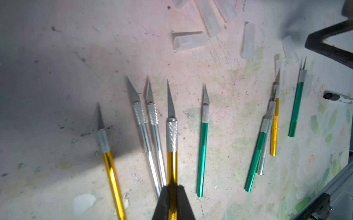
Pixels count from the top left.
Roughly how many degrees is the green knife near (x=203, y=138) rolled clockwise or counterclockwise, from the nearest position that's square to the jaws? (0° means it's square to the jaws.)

3 deg clockwise.

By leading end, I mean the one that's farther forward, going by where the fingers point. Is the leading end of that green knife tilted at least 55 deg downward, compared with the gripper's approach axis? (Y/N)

N

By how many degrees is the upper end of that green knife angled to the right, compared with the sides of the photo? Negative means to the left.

4

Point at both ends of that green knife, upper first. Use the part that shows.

(x=207, y=85) and (x=199, y=197)

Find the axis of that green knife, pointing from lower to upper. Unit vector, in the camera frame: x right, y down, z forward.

(0.05, -1.00, -0.05)

